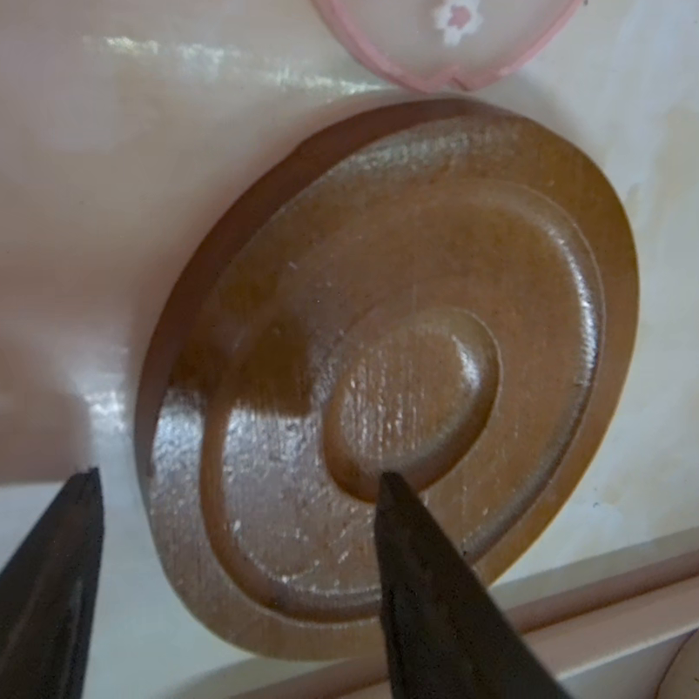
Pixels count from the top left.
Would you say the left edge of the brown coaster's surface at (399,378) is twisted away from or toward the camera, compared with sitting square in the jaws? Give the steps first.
Normal (right, down, forward): [0.49, 0.49, -0.73]
Line between the fingertips: [0.98, -0.03, 0.17]
Result: toward the camera
